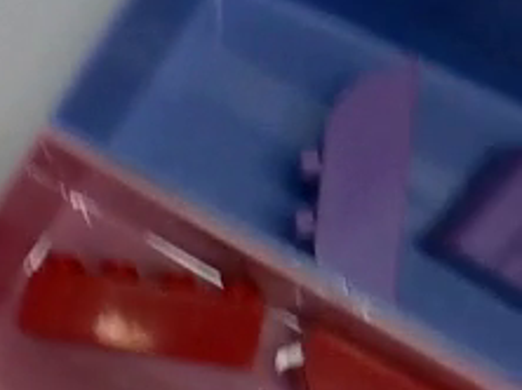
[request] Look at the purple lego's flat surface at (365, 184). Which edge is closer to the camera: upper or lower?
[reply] Lower.
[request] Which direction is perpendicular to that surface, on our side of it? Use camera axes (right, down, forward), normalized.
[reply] x=0.06, y=-0.18, z=-0.98
